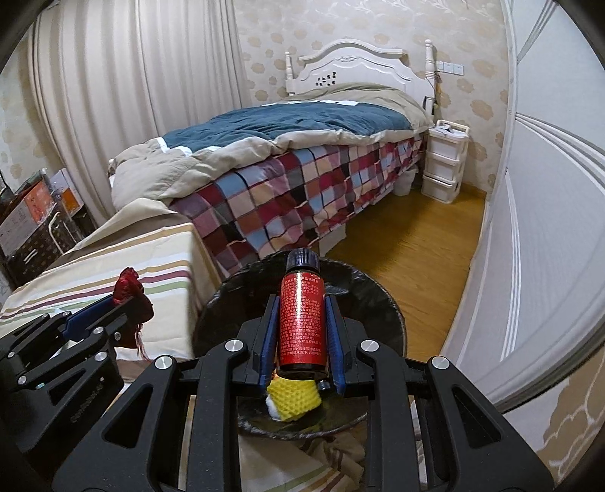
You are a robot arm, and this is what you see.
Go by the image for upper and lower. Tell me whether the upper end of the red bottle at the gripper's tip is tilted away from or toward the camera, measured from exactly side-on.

Away

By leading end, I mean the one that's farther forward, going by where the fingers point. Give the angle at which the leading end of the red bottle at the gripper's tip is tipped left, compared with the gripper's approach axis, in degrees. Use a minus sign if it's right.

0

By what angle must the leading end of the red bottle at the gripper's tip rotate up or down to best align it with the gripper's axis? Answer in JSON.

{"turn": "down", "degrees": 31}

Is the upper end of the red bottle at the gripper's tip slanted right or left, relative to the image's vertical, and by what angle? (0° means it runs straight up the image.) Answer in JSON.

{"direction": "none", "degrees": 0}

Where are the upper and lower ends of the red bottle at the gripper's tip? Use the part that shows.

303,248 and 303,379

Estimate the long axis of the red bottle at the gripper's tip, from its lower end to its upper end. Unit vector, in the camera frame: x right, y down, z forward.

[0.00, -0.73, 0.69]

